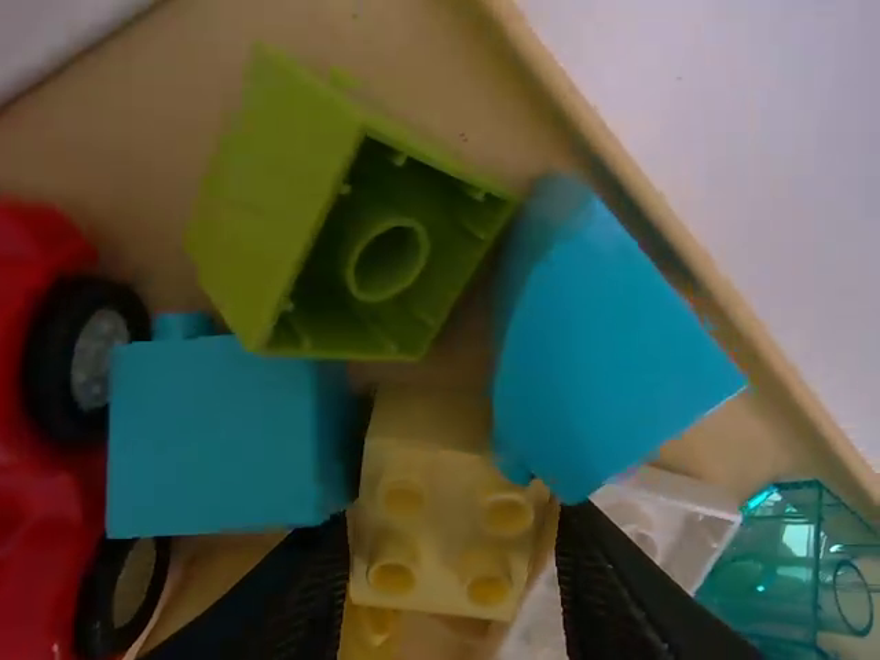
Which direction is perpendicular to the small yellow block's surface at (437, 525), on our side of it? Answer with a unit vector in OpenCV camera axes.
[-0.11, 0.17, -0.98]
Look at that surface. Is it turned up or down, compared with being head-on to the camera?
down
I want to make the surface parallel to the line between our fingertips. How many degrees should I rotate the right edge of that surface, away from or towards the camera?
turn it 5 degrees away from the camera
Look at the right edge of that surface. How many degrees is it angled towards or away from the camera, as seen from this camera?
8 degrees towards
